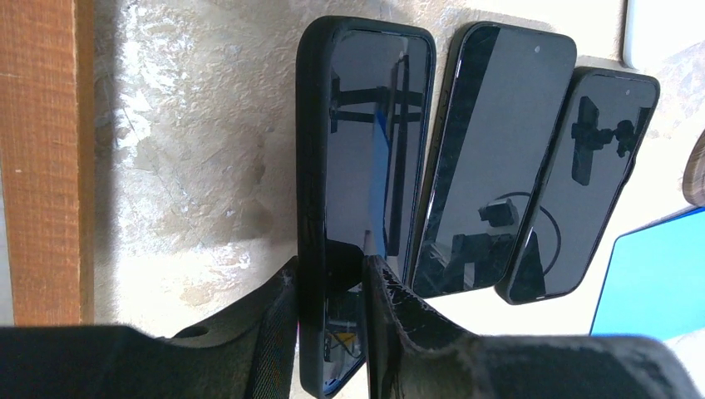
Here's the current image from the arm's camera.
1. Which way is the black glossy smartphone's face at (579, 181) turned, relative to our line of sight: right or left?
Right
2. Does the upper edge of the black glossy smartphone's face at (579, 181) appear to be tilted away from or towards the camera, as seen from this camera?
Towards
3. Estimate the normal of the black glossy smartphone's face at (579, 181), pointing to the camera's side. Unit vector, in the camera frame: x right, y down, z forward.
[0.35, 0.38, -0.85]
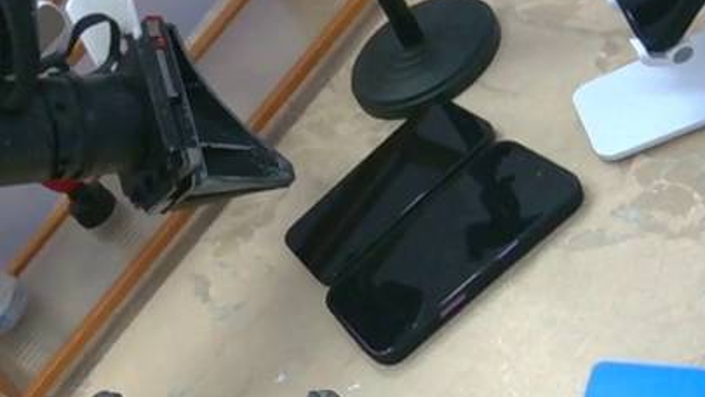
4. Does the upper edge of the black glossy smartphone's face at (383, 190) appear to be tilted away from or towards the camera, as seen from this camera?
Away
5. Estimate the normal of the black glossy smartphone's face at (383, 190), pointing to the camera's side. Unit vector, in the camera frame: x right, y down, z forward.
[-0.48, -0.62, -0.62]
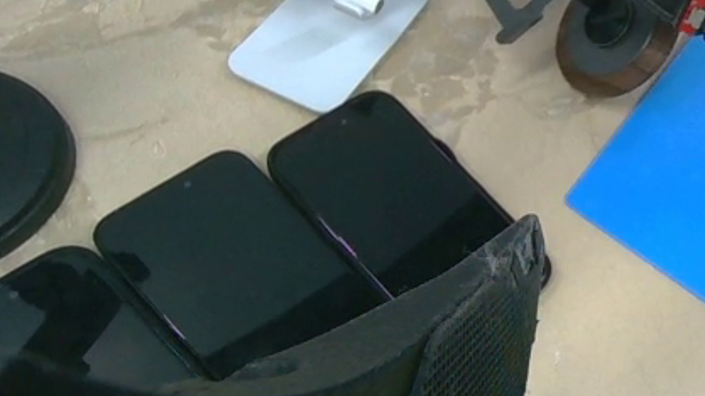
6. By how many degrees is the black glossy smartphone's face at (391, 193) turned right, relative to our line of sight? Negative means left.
-1
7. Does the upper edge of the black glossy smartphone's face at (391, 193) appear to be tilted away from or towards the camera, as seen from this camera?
Away
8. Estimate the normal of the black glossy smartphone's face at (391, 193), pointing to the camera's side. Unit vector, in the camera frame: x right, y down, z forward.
[-0.06, -0.41, -0.91]
